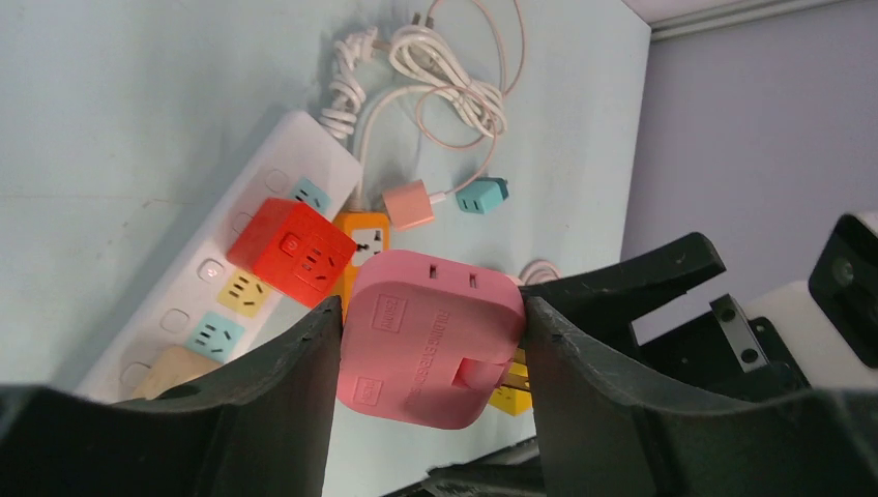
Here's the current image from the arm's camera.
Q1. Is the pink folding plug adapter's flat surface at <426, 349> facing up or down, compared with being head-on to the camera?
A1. down

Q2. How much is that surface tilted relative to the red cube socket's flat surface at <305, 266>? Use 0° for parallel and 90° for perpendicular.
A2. 44°

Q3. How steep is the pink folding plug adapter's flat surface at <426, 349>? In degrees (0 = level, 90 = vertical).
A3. 44°

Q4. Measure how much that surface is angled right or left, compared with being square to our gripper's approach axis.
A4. 2° right

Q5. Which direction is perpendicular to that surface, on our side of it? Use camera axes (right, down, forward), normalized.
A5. [0.03, 0.53, -0.84]

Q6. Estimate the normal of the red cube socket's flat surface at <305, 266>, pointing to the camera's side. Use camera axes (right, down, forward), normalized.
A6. [0.66, 0.13, -0.74]

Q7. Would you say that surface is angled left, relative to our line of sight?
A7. no

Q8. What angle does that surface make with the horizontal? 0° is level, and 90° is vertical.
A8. 0°

